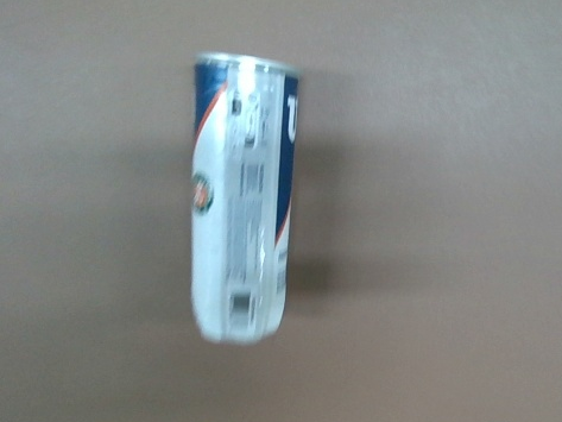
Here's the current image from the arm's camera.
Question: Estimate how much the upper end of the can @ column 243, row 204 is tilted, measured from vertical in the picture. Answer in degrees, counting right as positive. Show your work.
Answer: Ends: upper column 252, row 56; lower column 235, row 343
Result: 3

